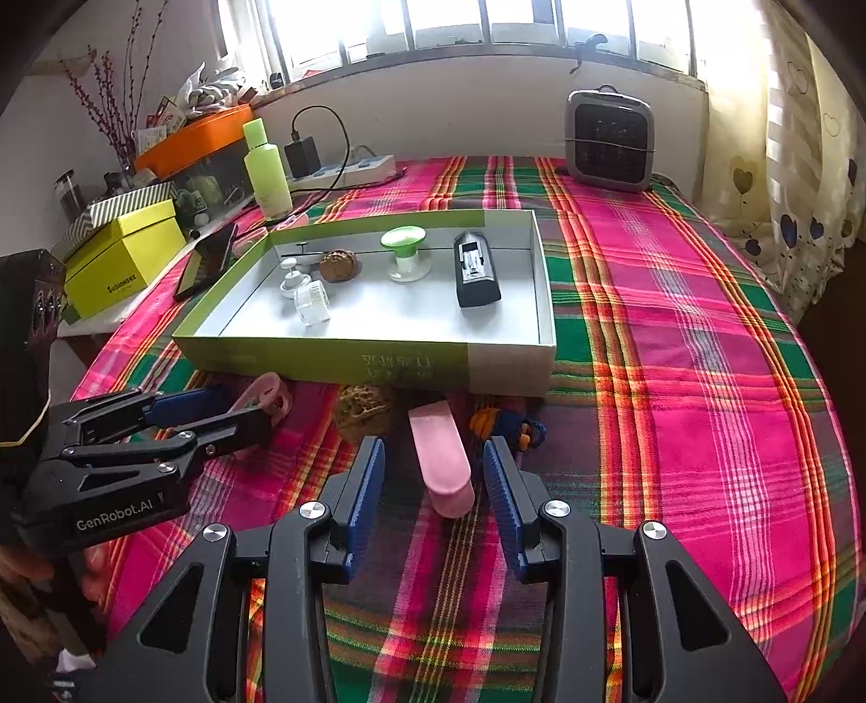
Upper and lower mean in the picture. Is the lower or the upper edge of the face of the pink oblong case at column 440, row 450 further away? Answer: upper
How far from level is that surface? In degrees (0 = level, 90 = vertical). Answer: 6°
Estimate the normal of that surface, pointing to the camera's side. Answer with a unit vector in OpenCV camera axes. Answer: (-0.16, -0.75, -0.64)
